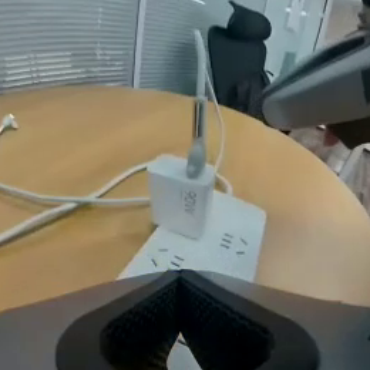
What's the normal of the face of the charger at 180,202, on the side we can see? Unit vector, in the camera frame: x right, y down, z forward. [-0.35, 0.53, -0.78]
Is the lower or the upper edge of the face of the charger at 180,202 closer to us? The upper edge.
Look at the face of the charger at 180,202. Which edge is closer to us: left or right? The right edge.
